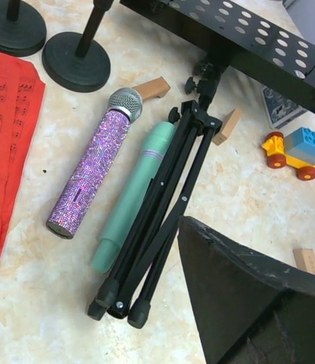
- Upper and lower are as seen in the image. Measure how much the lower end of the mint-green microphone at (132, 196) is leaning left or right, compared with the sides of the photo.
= Left by 25°.
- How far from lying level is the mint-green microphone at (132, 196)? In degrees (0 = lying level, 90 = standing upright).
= 4°.
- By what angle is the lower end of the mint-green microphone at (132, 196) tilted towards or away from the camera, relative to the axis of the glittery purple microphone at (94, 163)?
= Away by 2°.
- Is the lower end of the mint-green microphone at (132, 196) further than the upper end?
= No.
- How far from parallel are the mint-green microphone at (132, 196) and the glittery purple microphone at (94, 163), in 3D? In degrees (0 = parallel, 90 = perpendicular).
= 3°.
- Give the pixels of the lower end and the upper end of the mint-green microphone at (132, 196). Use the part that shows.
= (97, 271) and (166, 121)
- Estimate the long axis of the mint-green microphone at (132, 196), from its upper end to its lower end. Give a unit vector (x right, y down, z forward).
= (-0.33, 0.79, -0.52)
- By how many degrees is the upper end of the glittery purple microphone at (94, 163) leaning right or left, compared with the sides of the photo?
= Right by 27°.
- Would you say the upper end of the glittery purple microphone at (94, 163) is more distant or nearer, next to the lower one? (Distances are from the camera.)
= More distant.
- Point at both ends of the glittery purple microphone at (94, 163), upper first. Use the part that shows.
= (132, 88) and (57, 235)
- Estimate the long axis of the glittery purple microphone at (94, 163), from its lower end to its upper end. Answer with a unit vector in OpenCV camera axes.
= (0.29, -0.79, 0.54)
